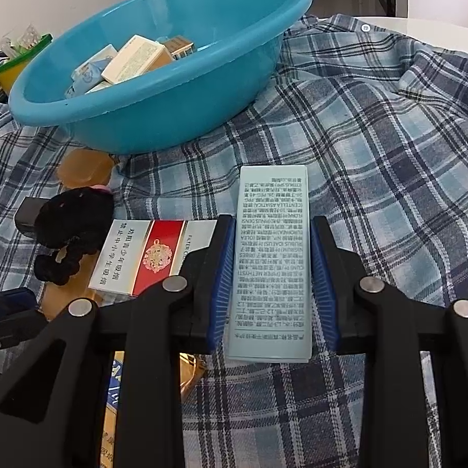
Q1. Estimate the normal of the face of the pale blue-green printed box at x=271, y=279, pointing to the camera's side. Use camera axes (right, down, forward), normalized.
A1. (-0.22, -0.39, -0.90)

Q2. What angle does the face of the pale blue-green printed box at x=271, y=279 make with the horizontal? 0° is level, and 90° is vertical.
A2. 9°

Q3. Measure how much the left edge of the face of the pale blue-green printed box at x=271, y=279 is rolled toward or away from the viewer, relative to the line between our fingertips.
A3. Away by 8°

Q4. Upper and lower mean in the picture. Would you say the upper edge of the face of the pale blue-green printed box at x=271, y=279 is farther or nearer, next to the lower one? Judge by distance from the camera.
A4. Farther

